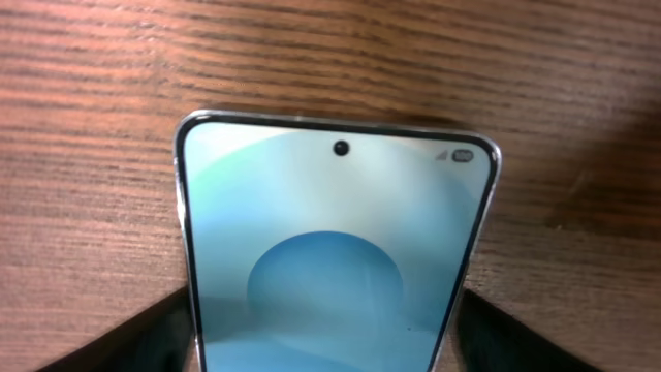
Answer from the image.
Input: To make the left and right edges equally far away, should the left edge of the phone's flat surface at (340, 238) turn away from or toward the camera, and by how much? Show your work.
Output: Normal (right, down, forward): x=0.03, y=0.37, z=-0.93
Result: Turn it 3 degrees away from the camera
